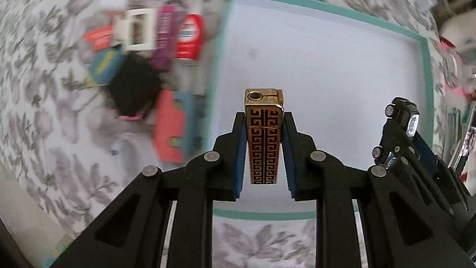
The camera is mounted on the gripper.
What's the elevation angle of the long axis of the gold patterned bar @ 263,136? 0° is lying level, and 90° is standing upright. 31°
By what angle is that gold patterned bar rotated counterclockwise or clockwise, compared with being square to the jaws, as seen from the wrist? counterclockwise by 2°
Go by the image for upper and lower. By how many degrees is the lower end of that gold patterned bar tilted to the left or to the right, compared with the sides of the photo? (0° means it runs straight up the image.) to the right by 1°
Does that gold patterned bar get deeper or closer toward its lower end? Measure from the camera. deeper
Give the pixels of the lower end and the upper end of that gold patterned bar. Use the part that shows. 264,184 and 262,88
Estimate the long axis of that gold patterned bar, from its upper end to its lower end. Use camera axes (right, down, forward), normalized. (0.07, 0.81, 0.58)
